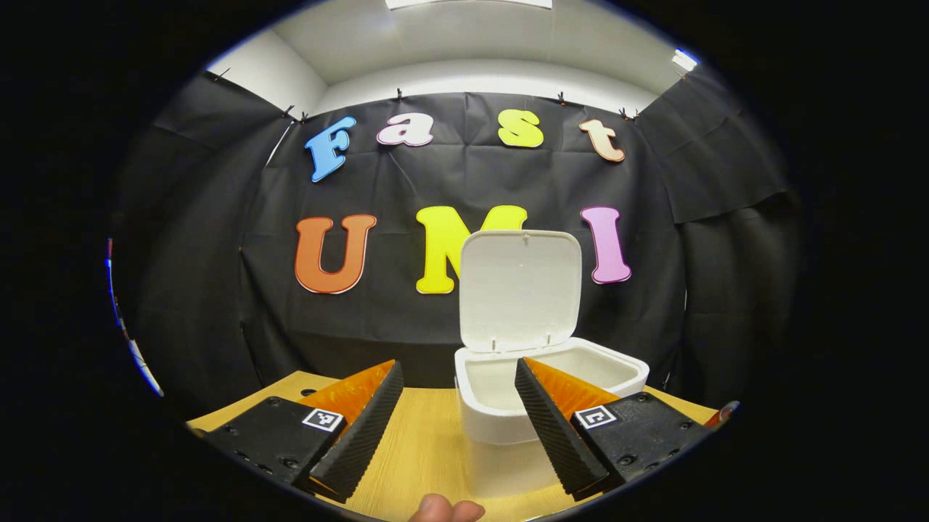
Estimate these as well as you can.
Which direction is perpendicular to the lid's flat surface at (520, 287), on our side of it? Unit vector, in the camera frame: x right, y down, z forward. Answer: [0.04, 0.01, -1.00]
